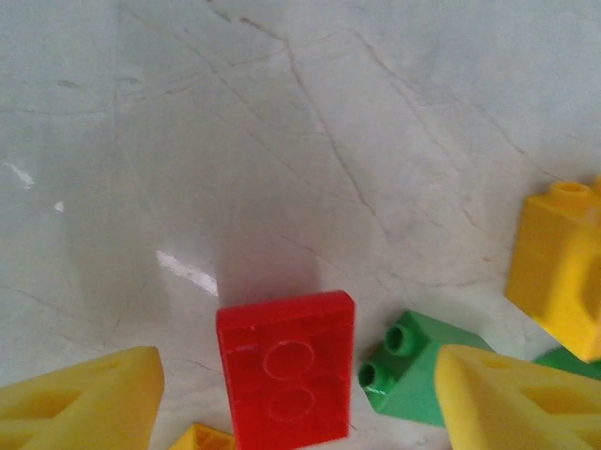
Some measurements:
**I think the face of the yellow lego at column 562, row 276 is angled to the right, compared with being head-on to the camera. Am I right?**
no

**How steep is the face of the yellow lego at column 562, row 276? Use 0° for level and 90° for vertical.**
89 degrees

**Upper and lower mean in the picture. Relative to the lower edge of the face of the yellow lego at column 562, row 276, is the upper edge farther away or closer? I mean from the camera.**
closer

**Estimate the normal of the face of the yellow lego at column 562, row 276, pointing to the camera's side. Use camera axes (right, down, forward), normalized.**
x=-0.97, y=0.10, z=-0.22

